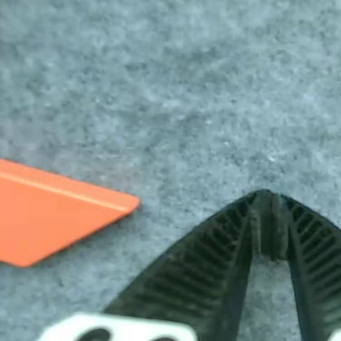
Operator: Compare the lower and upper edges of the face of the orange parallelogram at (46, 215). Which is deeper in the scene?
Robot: The lower edge
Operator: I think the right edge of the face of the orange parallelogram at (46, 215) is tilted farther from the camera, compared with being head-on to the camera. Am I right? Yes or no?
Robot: No
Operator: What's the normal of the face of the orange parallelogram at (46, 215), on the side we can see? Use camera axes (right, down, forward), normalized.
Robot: [-0.27, 0.29, -0.92]
